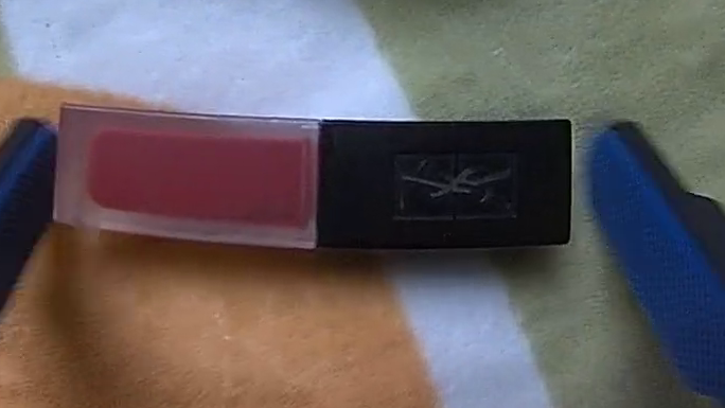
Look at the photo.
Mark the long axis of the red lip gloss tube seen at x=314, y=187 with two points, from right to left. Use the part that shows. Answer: x=573, y=177 and x=55, y=170
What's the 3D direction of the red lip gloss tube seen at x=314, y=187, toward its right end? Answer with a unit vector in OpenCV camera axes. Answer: x=1.00, y=0.00, z=0.03
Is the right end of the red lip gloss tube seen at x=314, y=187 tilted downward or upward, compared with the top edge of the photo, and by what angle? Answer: 1 deg down
